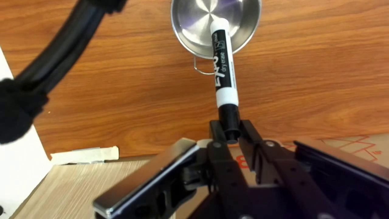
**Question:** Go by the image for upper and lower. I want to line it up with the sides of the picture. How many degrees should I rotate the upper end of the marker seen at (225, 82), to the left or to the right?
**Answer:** turn it right by 6 deg

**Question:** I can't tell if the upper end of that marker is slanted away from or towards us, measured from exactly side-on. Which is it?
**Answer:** away

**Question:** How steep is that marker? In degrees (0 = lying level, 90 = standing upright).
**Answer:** 50 deg

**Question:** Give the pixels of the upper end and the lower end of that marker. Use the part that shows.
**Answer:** (218, 18) and (232, 143)

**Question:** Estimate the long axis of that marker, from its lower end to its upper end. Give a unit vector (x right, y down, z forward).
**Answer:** [-0.03, -0.90, 0.44]

